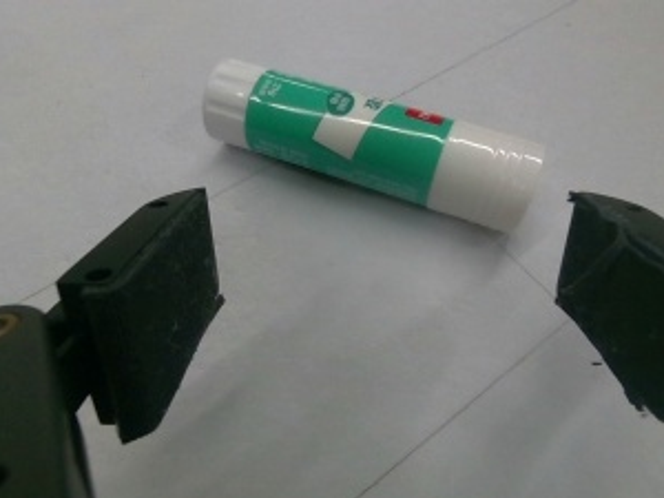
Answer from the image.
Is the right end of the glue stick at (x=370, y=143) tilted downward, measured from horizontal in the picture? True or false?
True.
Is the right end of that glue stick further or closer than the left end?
Closer.
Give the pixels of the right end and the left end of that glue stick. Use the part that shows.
(x=532, y=193) and (x=205, y=93)
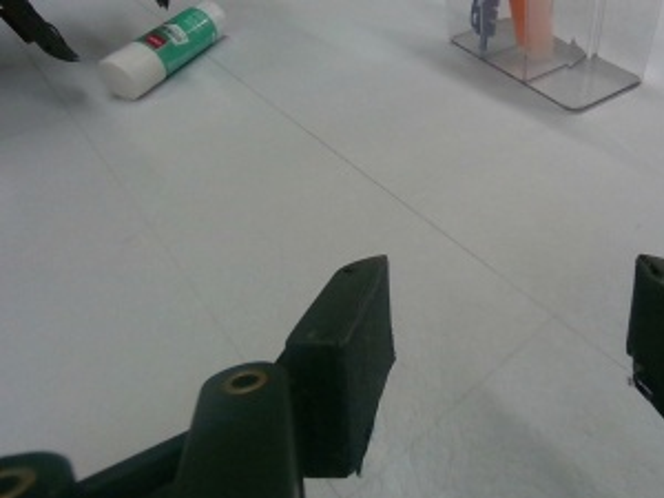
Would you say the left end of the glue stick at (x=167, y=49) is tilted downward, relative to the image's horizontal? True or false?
True.
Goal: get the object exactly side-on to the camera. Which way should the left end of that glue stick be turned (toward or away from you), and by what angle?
Turn it 38 deg away from me.
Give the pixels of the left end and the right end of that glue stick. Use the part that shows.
(x=104, y=84) and (x=225, y=16)
